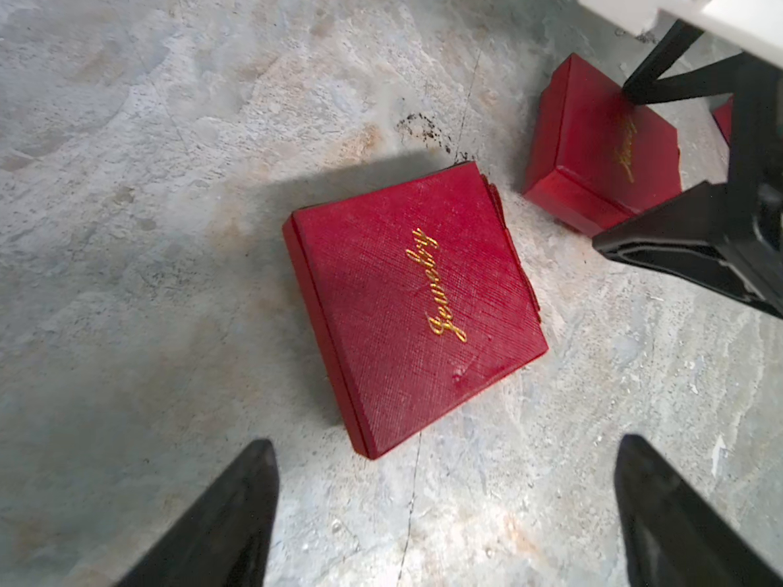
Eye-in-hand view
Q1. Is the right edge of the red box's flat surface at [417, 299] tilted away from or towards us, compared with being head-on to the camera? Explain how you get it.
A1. Normal (right, down, forward): x=0.31, y=-0.10, z=-0.95
Result: Away.

